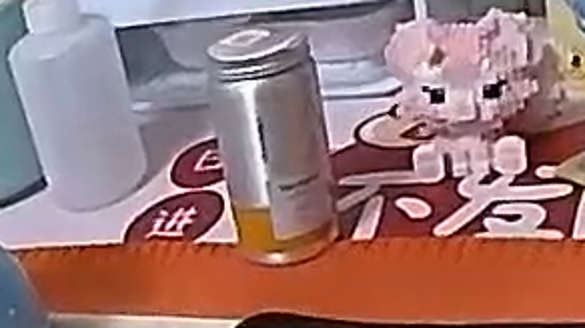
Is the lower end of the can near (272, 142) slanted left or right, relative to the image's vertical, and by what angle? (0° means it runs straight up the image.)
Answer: 8° right.
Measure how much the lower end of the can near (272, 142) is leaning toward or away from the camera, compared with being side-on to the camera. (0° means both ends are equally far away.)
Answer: 20° away from the camera.
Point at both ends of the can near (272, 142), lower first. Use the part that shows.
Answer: (291, 260) and (256, 25)
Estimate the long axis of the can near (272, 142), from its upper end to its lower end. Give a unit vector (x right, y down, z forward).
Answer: x=0.15, y=0.92, z=0.36
